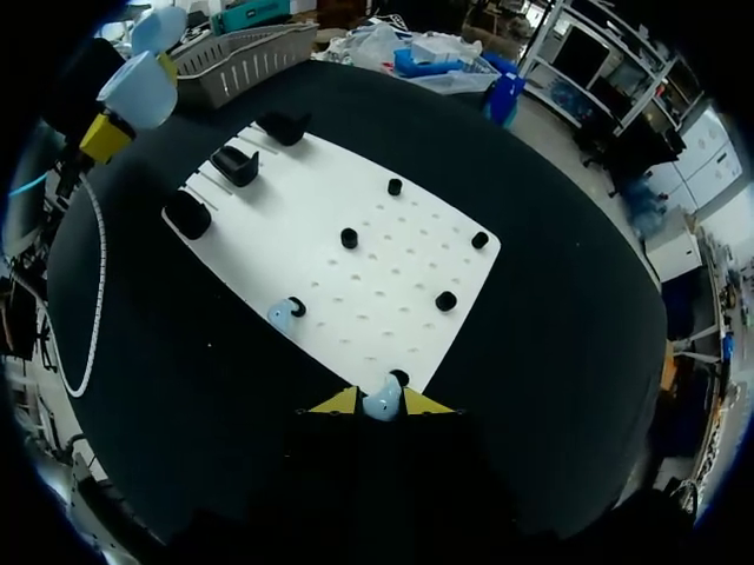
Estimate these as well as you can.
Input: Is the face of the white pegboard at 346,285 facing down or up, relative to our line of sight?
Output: up
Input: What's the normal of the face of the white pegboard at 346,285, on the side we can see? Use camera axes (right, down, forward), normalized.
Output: [0.06, -0.31, -0.95]
